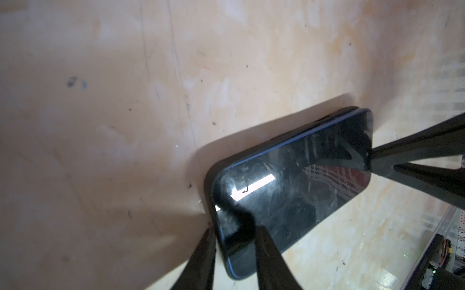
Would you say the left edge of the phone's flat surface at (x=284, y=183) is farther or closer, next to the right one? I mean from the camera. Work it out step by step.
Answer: Normal (right, down, forward): [0.42, 0.16, -0.89]
Result: Closer
